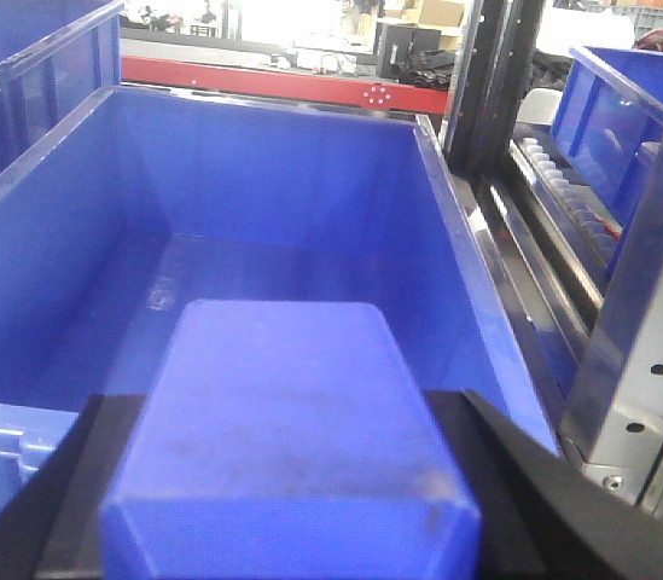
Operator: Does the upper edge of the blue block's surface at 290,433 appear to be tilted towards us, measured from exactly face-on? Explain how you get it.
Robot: Normal (right, down, forward): [0.06, -0.92, -0.40]
Result: nope
